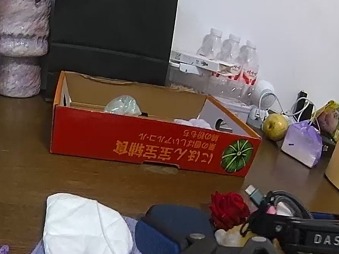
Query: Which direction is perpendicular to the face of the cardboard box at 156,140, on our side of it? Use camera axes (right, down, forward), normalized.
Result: x=0.28, y=0.43, z=-0.86
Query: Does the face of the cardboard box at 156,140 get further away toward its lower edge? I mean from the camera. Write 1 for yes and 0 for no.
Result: 1
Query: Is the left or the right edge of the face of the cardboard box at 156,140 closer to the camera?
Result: Left.
